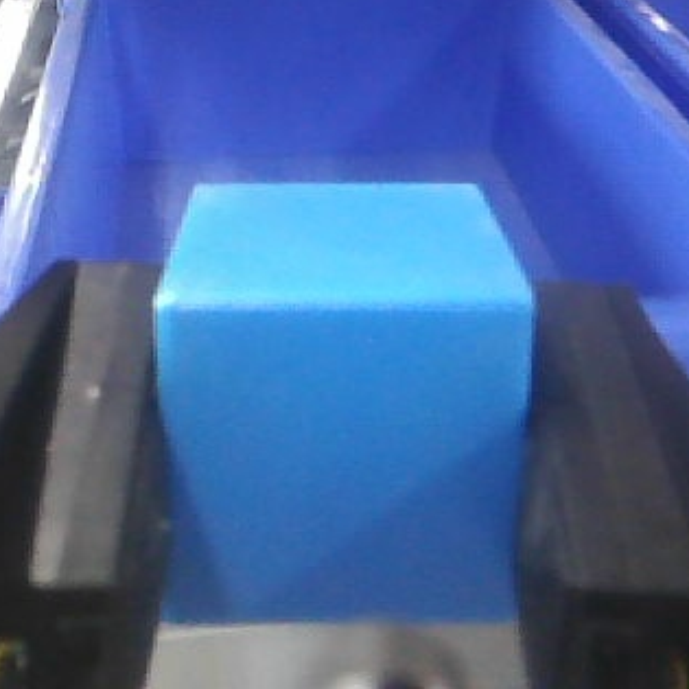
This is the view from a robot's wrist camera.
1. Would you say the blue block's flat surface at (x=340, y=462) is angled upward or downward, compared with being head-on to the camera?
Downward.
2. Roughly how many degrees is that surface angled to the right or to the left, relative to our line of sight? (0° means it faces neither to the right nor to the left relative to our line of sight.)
3° to the right.
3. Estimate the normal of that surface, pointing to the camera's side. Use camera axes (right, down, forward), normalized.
x=0.04, y=0.58, z=-0.82
